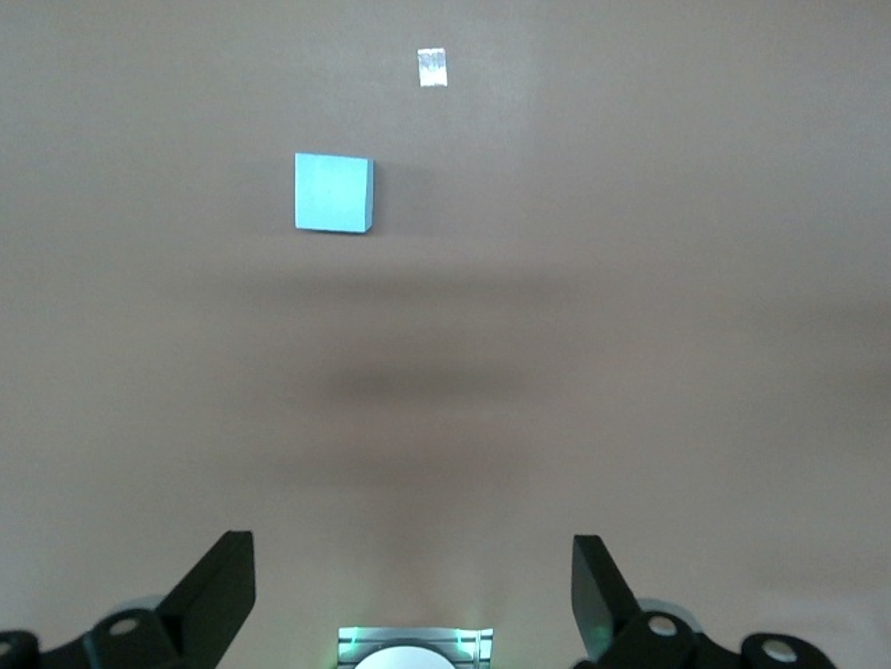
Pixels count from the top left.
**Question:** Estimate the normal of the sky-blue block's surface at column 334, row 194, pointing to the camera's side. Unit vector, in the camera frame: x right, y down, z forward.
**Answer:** [0.12, 0.25, -0.96]

